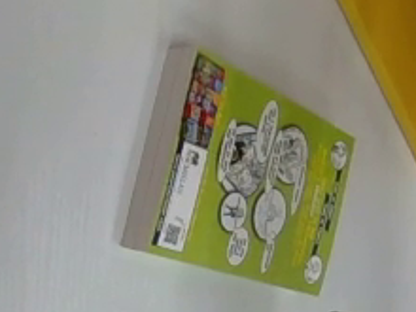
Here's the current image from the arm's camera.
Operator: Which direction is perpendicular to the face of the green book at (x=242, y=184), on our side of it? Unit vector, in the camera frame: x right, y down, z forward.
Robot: x=0.73, y=0.07, z=-0.68
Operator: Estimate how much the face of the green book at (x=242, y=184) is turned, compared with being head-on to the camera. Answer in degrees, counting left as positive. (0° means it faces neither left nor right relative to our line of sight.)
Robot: -50
